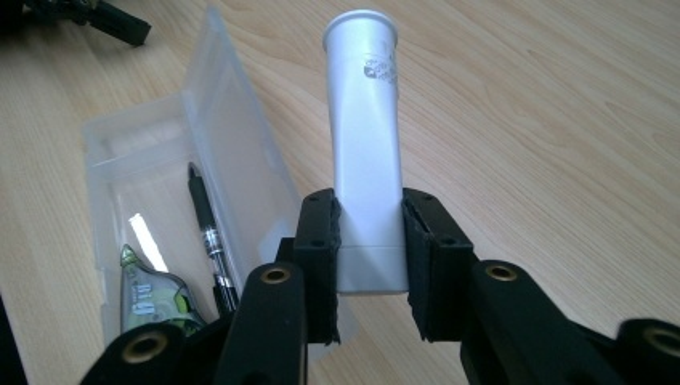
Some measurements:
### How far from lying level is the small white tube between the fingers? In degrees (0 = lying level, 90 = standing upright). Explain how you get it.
Ends: upper x=359, y=10; lower x=375, y=292
Axis, lower to upper (right, down, forward): x=-0.03, y=-0.96, z=0.27
Up: x=-0.01, y=-0.47, z=-0.88
Result: 13°

